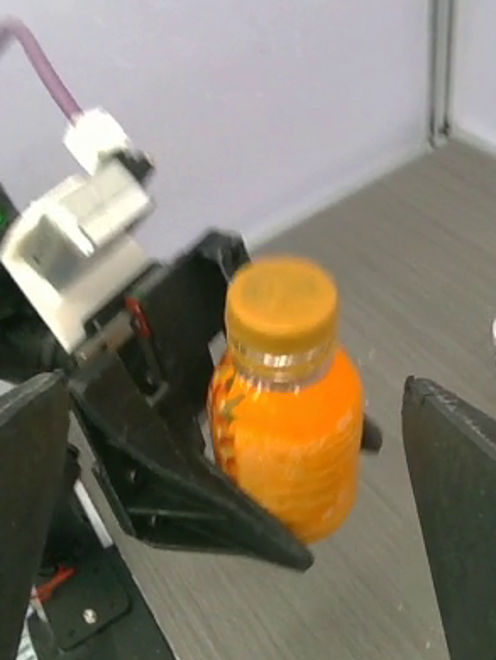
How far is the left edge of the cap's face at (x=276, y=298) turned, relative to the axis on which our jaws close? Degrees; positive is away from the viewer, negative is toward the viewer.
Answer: 2
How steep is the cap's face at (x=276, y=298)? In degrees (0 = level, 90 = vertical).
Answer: 9 deg.
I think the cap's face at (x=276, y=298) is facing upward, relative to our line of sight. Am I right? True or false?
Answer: True.
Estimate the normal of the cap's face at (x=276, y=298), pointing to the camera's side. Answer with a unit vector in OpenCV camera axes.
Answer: x=-0.02, y=-0.65, z=-0.76
